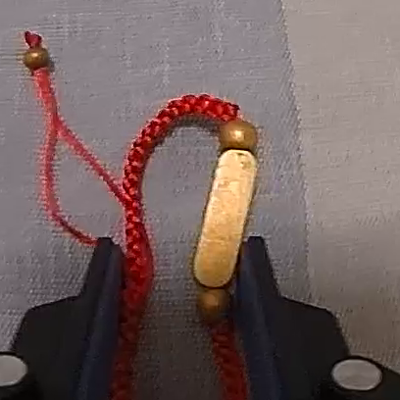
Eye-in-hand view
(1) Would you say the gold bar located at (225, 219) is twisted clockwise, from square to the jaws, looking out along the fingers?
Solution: Yes.
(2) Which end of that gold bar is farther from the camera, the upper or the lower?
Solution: Upper.
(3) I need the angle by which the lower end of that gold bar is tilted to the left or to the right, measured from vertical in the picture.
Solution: 13 degrees left.
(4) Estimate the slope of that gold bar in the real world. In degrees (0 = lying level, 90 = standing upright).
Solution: 1 degree.
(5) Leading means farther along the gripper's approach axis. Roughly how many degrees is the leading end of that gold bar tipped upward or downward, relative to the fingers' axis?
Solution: 48 degrees up.
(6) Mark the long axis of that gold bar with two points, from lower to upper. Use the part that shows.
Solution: (208, 288) and (242, 149)
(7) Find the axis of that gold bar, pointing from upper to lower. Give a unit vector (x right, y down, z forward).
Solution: (-0.23, 0.92, -0.31)
